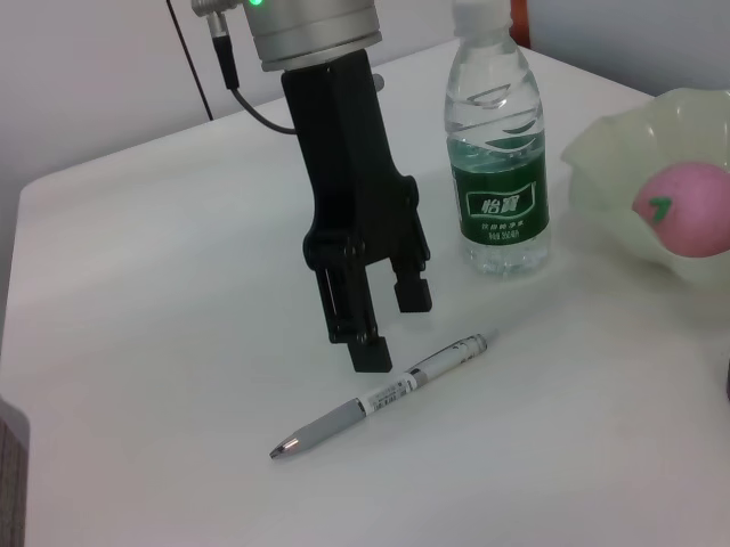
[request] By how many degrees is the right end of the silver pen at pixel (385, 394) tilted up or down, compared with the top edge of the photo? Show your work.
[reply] Ends: right (497, 332); left (271, 458)
Result: up by 29 degrees
